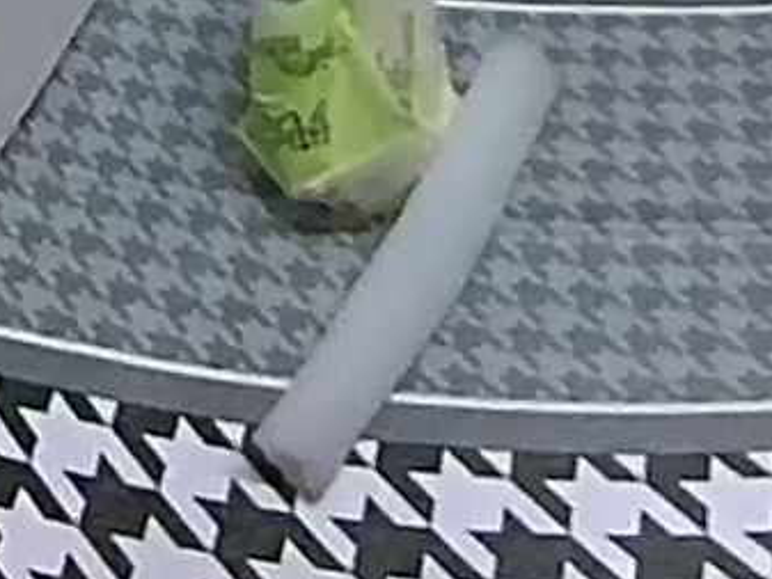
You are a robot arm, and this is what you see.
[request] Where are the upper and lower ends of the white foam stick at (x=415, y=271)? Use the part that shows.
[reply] (x=543, y=45) and (x=273, y=486)
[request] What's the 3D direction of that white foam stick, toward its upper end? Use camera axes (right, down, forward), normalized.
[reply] x=0.44, y=-0.82, z=0.37
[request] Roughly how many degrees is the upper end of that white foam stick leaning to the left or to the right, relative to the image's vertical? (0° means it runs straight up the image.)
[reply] 31 degrees right
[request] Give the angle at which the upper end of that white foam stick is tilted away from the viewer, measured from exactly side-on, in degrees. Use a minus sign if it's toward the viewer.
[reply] 24
